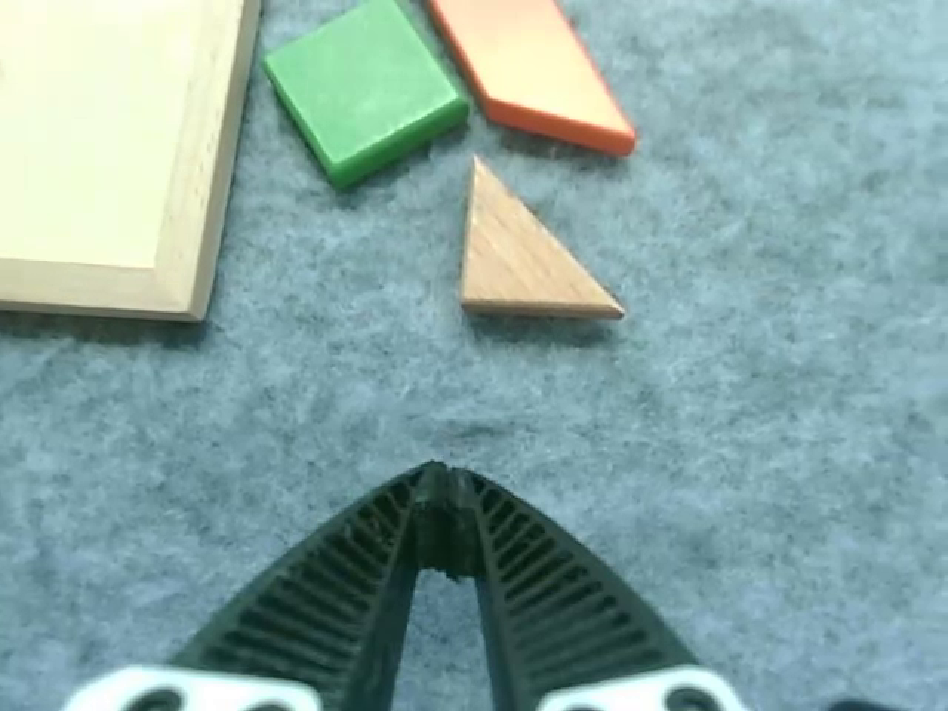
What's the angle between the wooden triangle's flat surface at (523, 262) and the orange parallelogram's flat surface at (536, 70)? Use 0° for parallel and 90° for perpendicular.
1 degree
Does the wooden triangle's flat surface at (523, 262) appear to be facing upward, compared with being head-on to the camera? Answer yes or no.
yes
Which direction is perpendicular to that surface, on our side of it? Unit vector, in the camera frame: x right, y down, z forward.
x=-0.05, y=-0.23, z=-0.97
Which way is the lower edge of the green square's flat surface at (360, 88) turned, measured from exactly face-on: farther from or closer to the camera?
closer
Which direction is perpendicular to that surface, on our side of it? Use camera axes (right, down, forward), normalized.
x=-0.04, y=-0.21, z=-0.98
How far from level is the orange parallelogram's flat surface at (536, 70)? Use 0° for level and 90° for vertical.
2 degrees
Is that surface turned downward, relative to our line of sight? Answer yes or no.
no
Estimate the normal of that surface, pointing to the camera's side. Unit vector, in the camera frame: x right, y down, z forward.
x=-0.03, y=-0.23, z=-0.97
